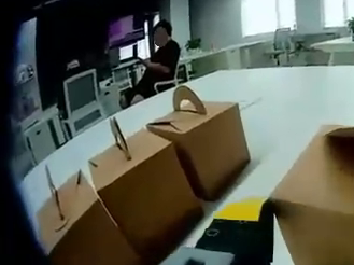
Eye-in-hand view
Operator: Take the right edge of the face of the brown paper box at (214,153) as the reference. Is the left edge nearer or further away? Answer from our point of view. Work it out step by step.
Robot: Normal (right, down, forward): [0.54, 0.11, -0.84]
Result: Nearer.
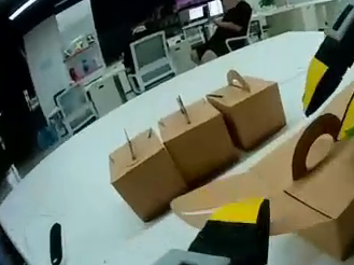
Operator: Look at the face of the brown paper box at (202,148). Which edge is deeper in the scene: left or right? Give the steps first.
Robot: Normal (right, down, forward): [0.18, 0.35, -0.92]
Result: The right edge.
